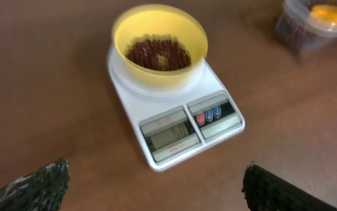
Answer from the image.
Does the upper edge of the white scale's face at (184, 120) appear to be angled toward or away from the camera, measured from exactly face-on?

Away.

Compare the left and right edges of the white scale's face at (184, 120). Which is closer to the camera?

Left.

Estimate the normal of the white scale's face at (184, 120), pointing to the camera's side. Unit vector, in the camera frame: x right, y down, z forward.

(0.21, -0.40, -0.89)

